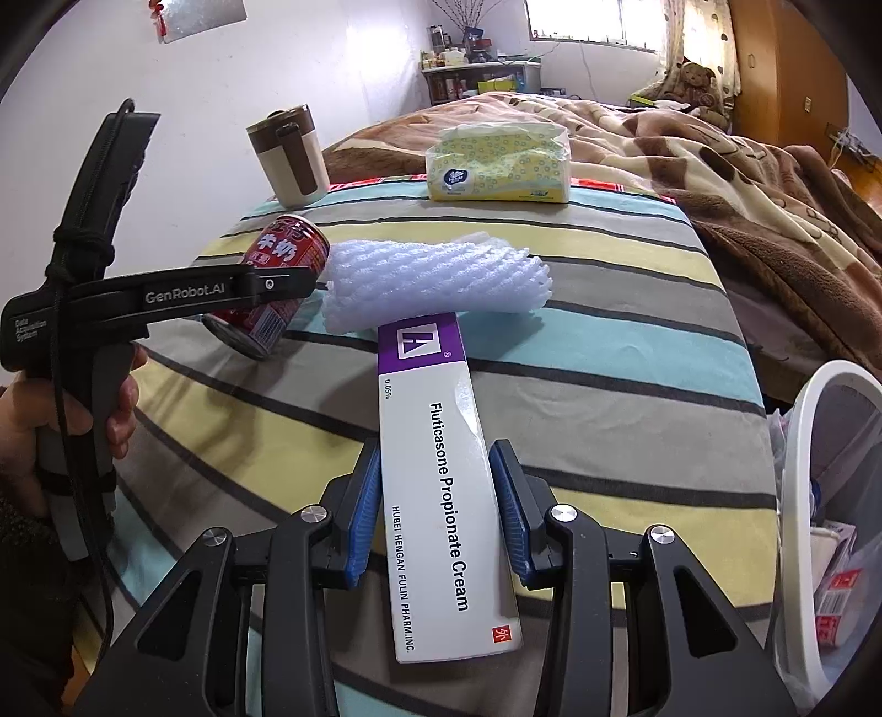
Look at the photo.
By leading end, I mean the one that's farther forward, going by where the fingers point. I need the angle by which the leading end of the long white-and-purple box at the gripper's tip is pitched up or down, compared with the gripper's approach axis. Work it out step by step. Ends: upper (x=417, y=316); lower (x=455, y=659)
Axis, lower to upper (right, down, forward): x=-0.12, y=-0.74, z=0.66
Fingers: x=-0.03, y=-0.24, z=0.97
Result: up by 35°
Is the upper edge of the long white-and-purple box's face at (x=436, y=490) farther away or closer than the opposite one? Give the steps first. Normal (right, down, forward): x=-0.13, y=-0.65, z=-0.75
Result: farther away
